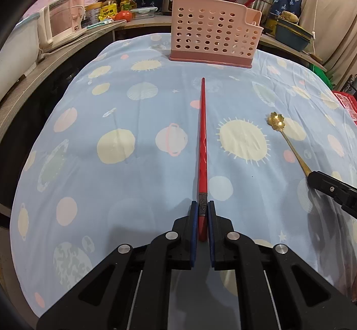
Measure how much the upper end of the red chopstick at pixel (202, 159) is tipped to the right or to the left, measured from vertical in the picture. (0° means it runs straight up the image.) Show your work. Ends: upper (203, 78); lower (202, 241)
Result: 0°
